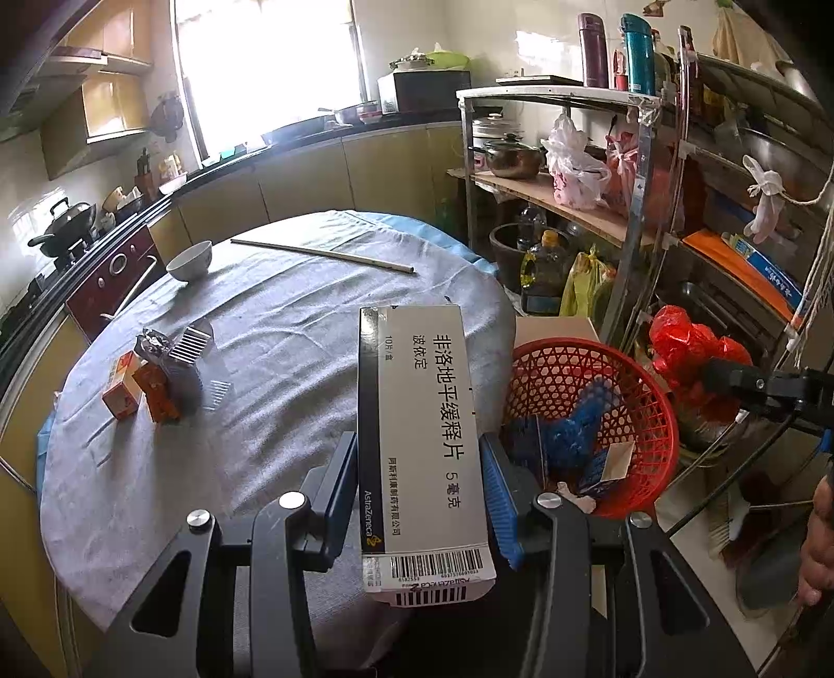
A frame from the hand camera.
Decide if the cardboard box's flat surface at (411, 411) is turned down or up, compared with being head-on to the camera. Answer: up
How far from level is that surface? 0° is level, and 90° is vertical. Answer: 18 degrees
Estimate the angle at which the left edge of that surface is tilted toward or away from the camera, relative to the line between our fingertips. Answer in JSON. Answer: {"direction": "toward", "degrees": 3}
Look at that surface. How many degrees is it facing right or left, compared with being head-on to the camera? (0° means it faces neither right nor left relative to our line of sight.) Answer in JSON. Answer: {"direction": "right", "degrees": 3}
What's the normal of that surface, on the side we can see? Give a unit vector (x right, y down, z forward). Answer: (0.07, -0.54, -0.84)
